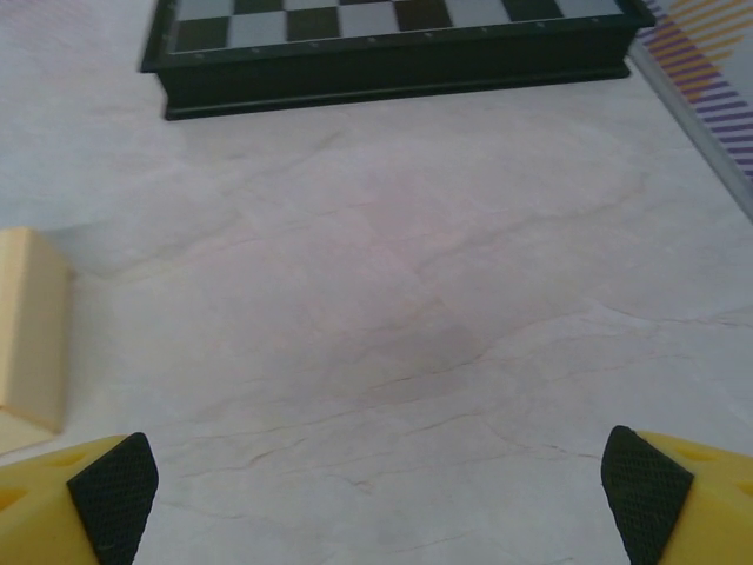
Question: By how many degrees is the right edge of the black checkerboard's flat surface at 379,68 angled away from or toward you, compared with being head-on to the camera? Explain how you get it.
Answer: Normal (right, down, forward): (0.12, 0.80, -0.59)
Result: 8 deg away

